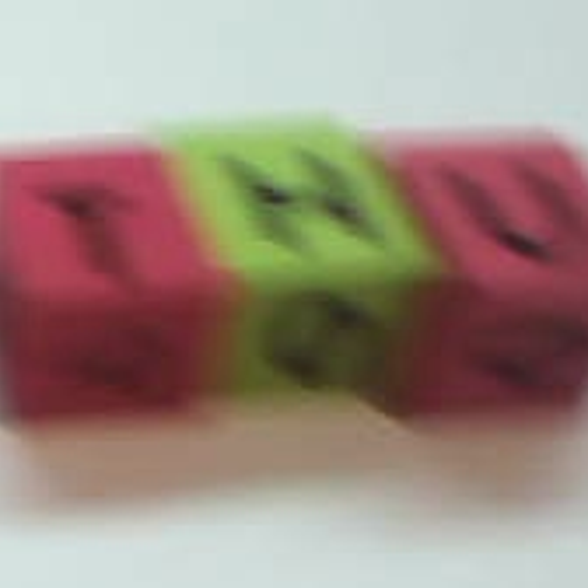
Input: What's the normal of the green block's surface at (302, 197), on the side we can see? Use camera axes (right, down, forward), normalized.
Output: (0.22, -0.67, -0.71)
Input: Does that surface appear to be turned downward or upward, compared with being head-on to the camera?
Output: Upward.
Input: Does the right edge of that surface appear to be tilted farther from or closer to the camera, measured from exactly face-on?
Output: Farther from the camera.
